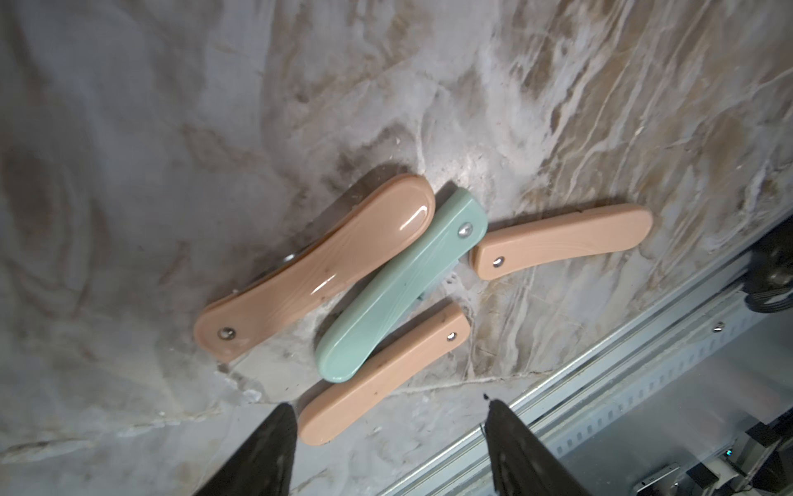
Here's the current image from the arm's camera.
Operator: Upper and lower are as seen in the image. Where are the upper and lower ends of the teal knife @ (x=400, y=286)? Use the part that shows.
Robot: (x=479, y=202) and (x=319, y=372)
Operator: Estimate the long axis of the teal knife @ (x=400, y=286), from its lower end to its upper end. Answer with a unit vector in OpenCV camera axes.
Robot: [0.69, -0.71, -0.12]
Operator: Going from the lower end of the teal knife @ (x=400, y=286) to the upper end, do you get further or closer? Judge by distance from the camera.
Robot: closer
